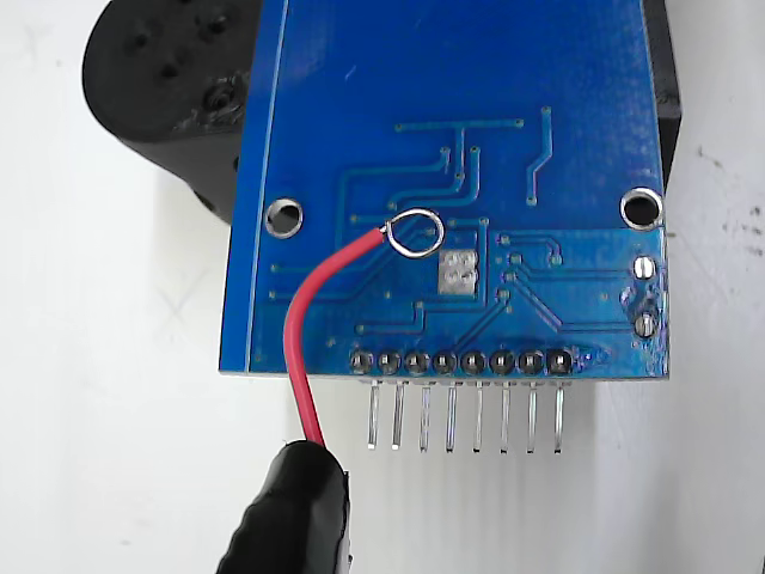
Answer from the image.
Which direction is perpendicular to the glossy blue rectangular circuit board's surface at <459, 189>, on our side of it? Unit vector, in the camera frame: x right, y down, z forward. [-0.19, -0.28, -0.94]
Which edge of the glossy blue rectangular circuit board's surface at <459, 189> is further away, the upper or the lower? Upper
